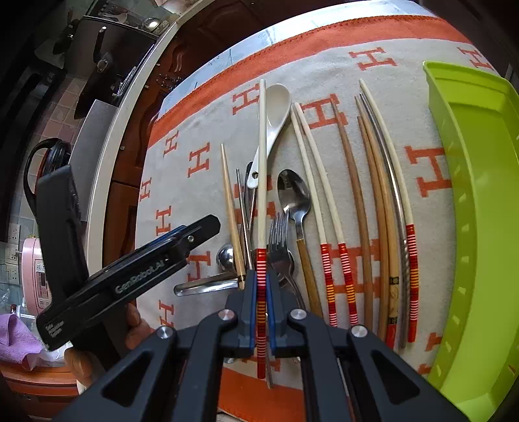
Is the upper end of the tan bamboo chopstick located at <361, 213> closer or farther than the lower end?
farther
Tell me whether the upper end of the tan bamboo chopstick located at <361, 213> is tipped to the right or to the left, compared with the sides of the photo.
to the left
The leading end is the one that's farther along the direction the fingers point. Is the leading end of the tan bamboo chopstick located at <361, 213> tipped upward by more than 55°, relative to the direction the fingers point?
yes
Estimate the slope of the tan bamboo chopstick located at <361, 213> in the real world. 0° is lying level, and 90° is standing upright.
0°
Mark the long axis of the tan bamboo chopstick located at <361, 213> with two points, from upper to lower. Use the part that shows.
<331, 101> and <367, 329>
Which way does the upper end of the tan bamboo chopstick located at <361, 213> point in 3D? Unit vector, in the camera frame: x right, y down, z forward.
x=-0.05, y=-0.96, z=0.27
